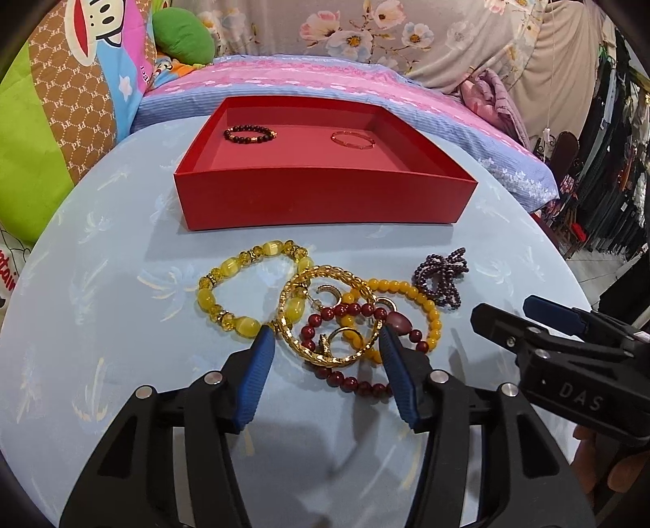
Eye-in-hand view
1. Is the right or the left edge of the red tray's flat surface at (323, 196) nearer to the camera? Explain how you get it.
Normal (right, down, forward): [0.20, 0.78, -0.60]
Result: The left edge.
